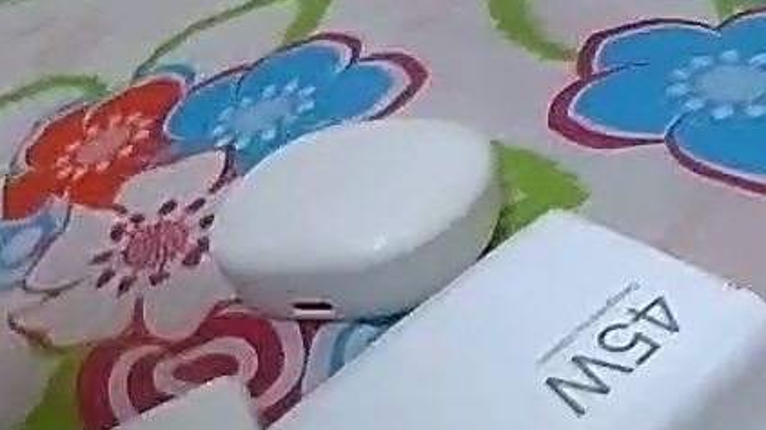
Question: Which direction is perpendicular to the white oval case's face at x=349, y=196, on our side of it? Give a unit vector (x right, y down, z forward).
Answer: (-0.31, -0.75, -0.59)

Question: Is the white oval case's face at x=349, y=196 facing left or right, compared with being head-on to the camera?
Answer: left

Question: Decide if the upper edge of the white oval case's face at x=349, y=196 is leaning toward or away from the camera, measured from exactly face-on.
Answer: away

